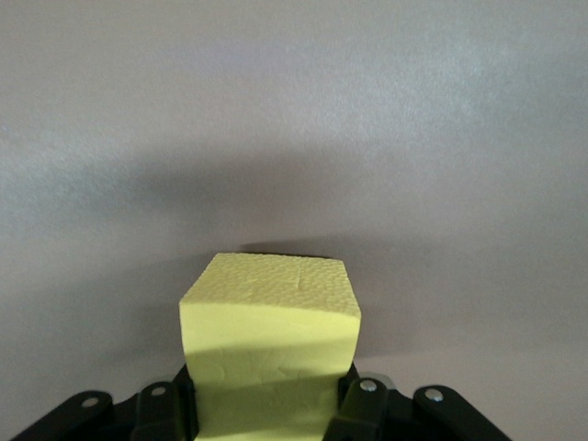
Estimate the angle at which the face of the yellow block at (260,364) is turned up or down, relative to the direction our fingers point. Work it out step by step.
Normal (right, down, forward): [-0.01, 0.24, -0.97]
Fingers: [0.00, -0.11, 0.99]
Result: 7° down
